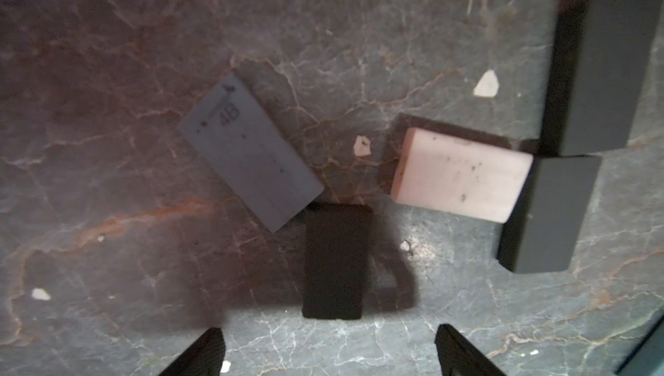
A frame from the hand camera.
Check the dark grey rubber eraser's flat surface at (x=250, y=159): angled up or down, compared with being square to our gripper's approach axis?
up
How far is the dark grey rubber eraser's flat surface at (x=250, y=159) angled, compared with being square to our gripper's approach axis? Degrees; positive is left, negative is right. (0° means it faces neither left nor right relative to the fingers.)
-3
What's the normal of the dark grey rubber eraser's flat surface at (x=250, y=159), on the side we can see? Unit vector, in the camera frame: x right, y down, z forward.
(0.07, 0.24, -0.97)
